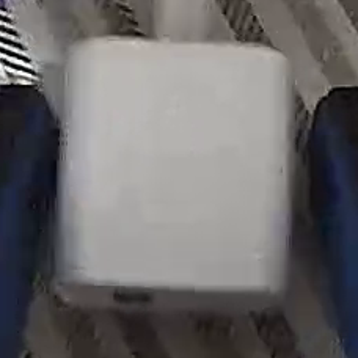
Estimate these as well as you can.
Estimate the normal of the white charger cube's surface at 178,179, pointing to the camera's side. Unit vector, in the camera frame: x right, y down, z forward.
x=0.02, y=-0.13, z=-0.99
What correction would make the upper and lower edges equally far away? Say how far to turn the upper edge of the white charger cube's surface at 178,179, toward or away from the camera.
Turn it 8 degrees toward the camera.
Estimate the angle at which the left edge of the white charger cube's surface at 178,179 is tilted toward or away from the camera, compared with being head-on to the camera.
1 degree toward.
